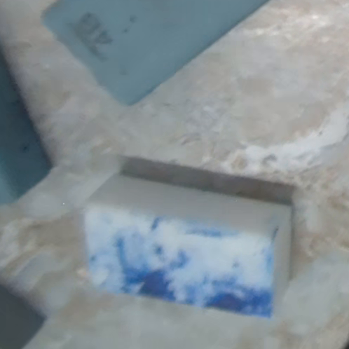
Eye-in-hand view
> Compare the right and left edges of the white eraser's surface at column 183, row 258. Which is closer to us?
Right.
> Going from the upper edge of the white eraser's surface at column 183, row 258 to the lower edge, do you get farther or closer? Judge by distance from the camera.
Farther.
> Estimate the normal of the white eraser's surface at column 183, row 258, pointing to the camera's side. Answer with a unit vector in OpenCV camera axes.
[-0.54, 0.58, -0.61]
